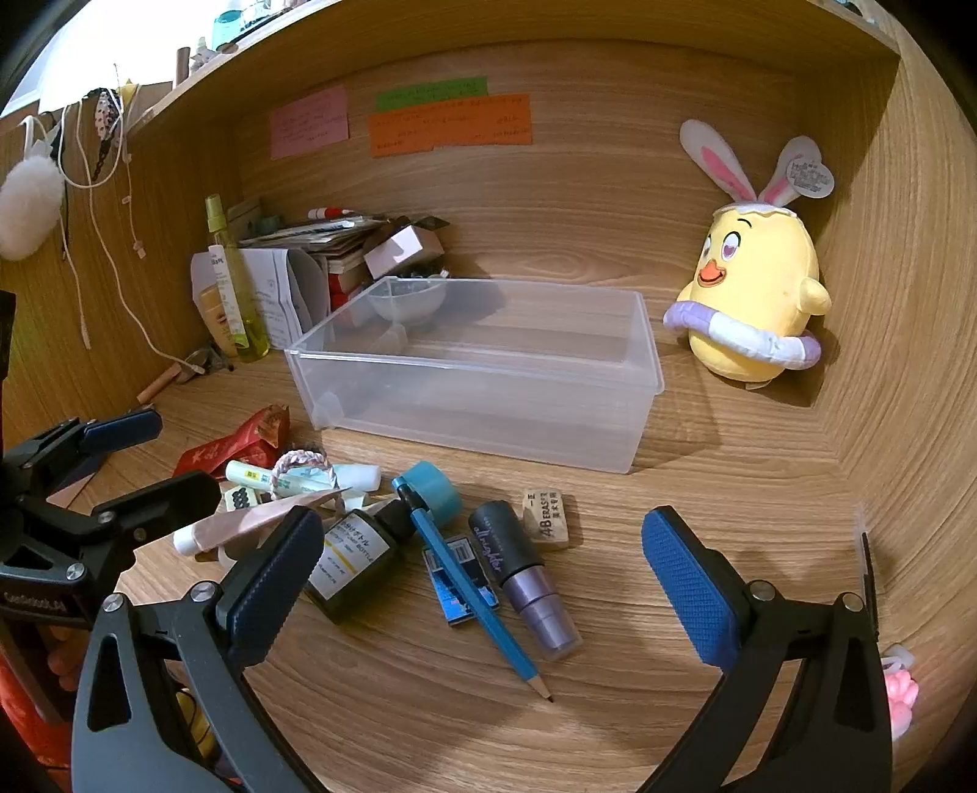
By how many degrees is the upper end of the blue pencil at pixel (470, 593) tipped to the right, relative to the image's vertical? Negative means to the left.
-35
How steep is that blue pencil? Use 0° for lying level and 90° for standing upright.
14 degrees
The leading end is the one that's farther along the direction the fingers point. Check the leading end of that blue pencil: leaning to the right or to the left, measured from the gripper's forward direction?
To the left
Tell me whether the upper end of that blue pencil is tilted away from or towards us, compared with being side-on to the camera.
Away from us
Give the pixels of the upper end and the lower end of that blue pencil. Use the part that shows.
(396, 478) and (551, 701)
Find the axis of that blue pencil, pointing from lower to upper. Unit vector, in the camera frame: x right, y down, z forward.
x=-0.56, y=-0.64, z=0.53
